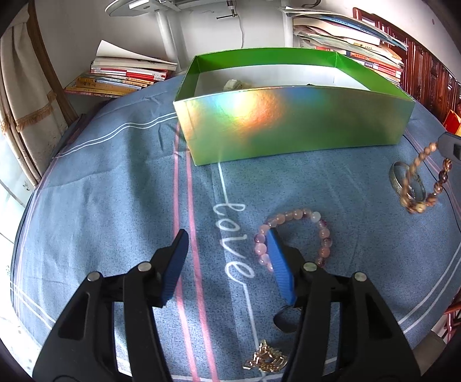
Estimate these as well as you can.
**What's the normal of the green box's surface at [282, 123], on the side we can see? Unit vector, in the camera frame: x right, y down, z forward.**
[0.08, 0.82, -0.57]

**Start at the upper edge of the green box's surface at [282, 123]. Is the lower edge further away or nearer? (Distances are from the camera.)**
Further away.

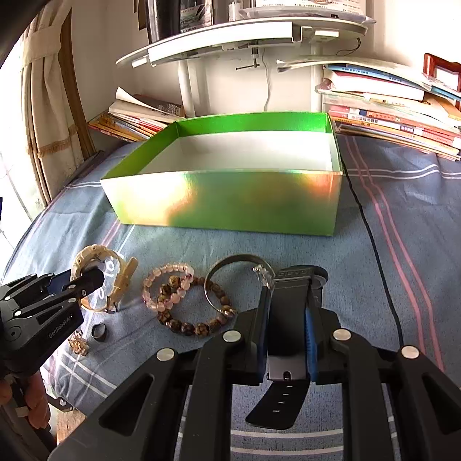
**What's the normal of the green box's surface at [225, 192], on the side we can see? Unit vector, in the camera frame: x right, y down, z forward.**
[-0.27, 0.71, -0.65]

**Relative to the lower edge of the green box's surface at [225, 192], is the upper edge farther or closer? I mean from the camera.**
Closer.

